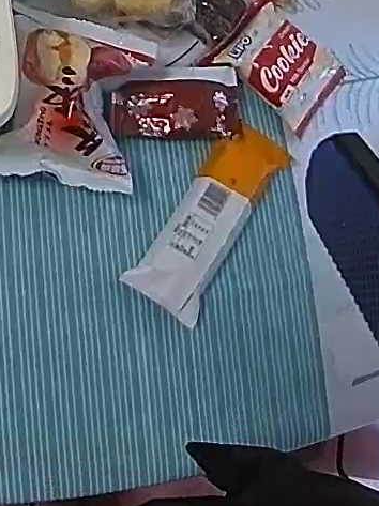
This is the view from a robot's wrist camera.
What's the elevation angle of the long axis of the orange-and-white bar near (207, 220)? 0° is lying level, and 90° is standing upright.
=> 1°
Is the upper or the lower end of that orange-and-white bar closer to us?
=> Lower
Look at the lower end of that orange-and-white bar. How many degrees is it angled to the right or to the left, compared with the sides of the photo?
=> Left by 31°
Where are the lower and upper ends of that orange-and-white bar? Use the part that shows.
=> (152, 307) and (257, 131)
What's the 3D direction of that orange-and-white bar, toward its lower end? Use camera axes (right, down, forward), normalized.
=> x=-0.49, y=0.84, z=-0.24
